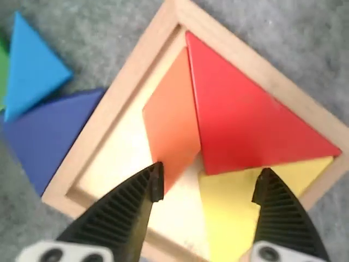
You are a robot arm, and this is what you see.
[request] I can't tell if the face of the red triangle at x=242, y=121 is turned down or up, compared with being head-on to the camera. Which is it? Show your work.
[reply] Normal (right, down, forward): x=-0.03, y=0.28, z=-0.96
Result: down
